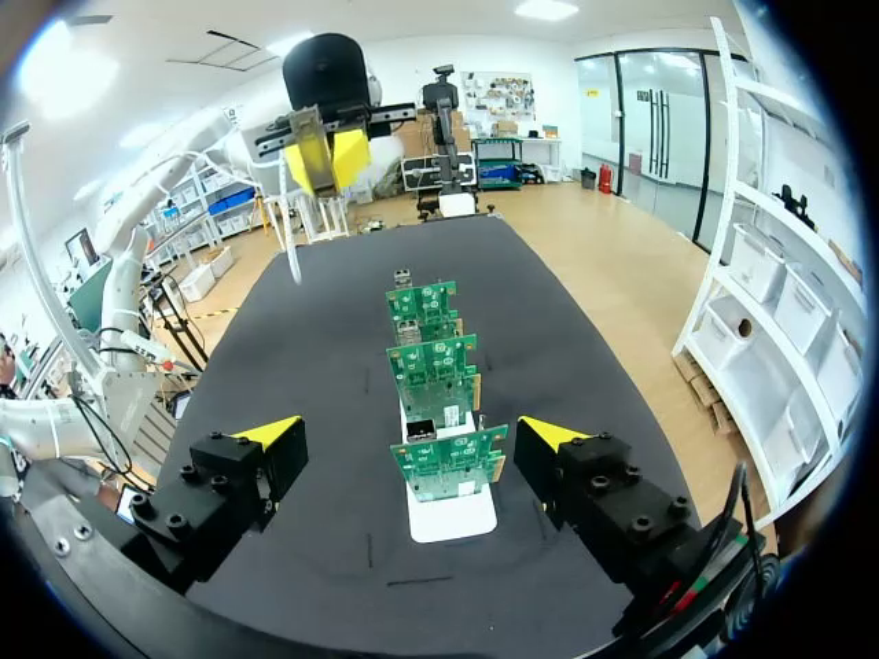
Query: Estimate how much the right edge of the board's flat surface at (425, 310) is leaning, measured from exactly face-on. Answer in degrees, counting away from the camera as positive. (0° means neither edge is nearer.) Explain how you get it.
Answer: Normal (right, down, forward): (0.13, 0.64, -0.76)
Result: 7
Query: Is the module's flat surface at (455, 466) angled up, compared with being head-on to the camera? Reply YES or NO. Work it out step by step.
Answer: Normal (right, down, forward): (0.13, 0.64, -0.76)
Result: NO
